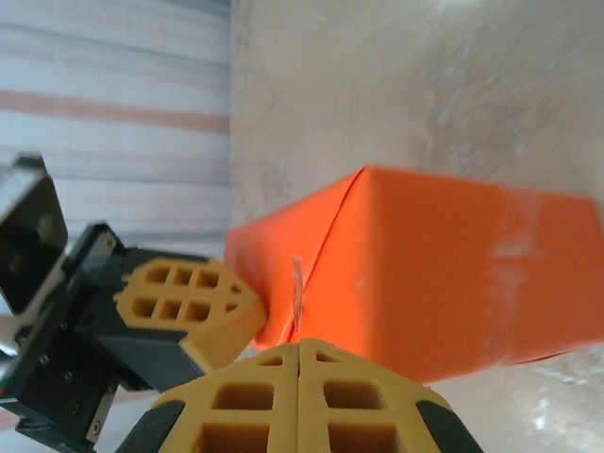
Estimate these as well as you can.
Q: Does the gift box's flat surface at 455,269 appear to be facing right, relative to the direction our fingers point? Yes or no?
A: Yes
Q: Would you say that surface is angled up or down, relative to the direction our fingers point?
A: Up
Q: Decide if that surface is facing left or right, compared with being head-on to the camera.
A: Right
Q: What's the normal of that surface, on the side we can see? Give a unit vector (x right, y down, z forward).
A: x=0.46, y=-0.15, z=-0.88
